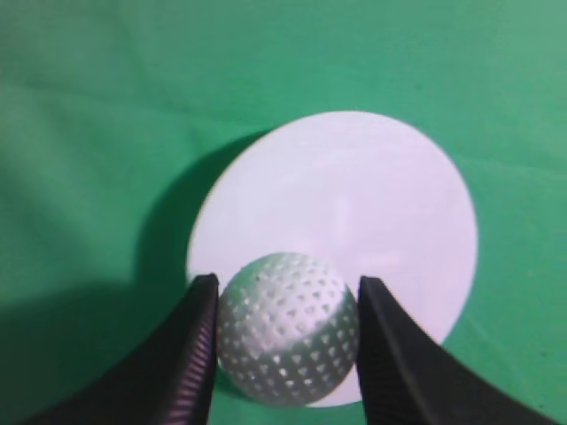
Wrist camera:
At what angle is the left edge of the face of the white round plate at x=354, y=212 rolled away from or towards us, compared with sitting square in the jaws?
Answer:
Towards us by 9°.
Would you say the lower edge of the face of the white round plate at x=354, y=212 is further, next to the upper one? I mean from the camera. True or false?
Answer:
True.
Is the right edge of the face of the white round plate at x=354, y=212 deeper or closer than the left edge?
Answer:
Deeper.
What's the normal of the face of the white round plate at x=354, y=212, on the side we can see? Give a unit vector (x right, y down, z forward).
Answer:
x=0.16, y=0.17, z=-0.97
